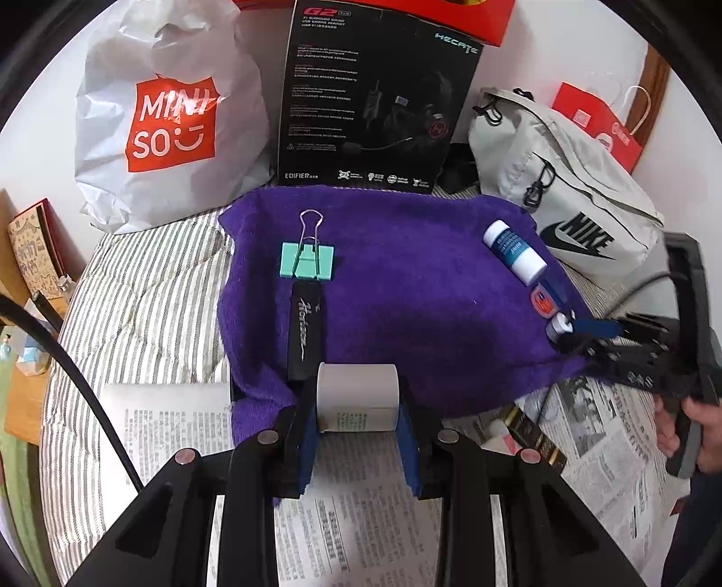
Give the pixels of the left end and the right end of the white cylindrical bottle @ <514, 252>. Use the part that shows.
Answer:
<488, 228> and <539, 278>
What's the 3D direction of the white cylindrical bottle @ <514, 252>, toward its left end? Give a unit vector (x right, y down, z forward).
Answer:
(-0.53, -0.70, 0.48)
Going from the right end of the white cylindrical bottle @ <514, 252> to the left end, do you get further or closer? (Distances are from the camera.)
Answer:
Further.
